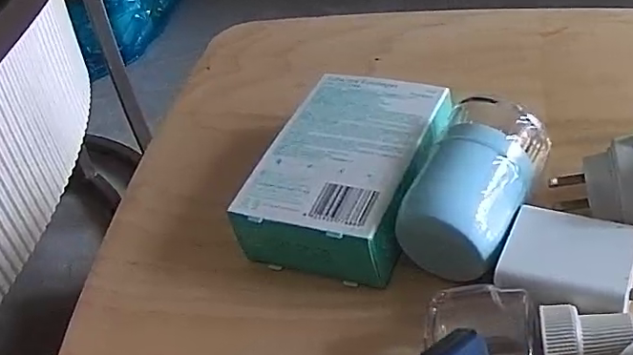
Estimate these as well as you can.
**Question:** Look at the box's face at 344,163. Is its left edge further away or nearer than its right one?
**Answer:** further away

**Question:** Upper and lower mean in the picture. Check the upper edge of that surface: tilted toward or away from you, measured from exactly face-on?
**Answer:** away from me

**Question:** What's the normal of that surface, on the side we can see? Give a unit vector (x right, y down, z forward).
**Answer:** [-0.23, -0.72, -0.65]

